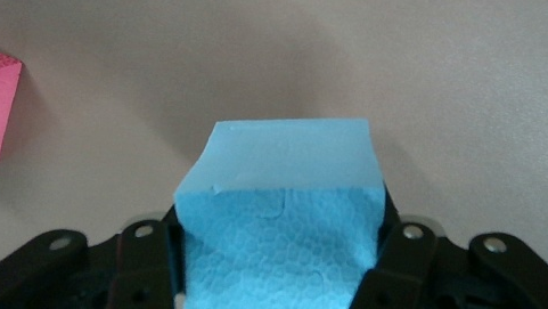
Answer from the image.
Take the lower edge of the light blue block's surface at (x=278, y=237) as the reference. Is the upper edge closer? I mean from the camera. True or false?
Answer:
True
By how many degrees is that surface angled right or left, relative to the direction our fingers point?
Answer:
0 degrees
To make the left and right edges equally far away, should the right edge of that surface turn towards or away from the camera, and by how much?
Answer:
Turn it away from the camera by 5 degrees
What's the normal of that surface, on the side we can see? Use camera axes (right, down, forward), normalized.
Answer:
[-0.10, 0.32, -0.94]
